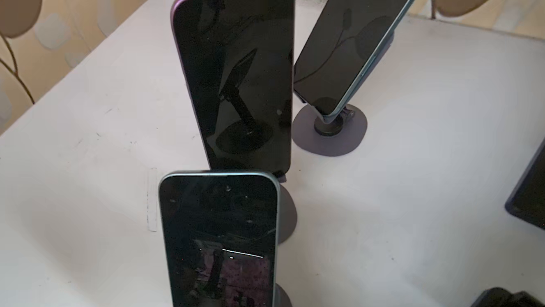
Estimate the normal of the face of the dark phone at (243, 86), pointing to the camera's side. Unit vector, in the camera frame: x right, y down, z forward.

[0.33, 0.62, -0.71]

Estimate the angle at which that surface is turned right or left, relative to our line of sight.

18 degrees right.

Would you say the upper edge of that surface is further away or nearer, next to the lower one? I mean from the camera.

Nearer.

